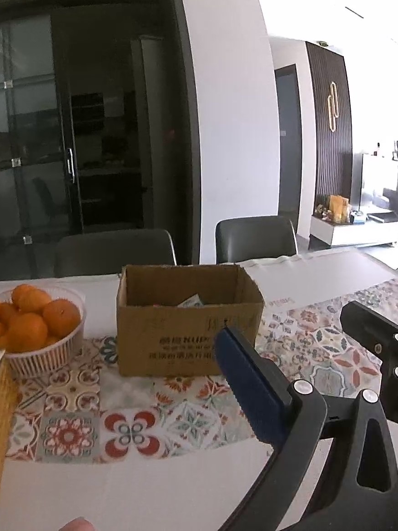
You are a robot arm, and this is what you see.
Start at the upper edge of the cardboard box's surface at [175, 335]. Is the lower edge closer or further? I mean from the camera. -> Further.
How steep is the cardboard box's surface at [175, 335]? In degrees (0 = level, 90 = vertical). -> 89 degrees.
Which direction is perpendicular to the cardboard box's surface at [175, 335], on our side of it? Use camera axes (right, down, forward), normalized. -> [0.14, 0.43, -0.89]
